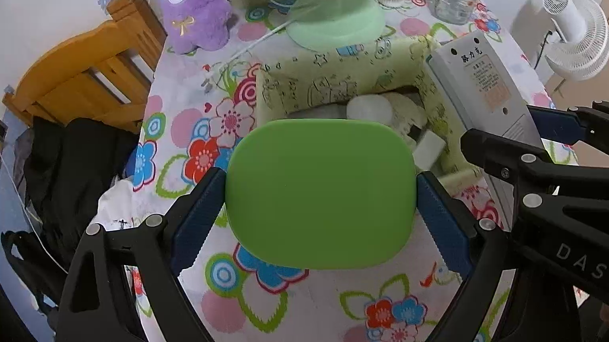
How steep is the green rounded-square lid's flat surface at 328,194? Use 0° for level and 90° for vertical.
14 degrees

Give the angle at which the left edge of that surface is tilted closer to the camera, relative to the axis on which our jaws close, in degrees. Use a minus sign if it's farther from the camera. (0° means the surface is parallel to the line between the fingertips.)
-2

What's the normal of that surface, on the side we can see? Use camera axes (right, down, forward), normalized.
x=-0.07, y=-0.04, z=-1.00

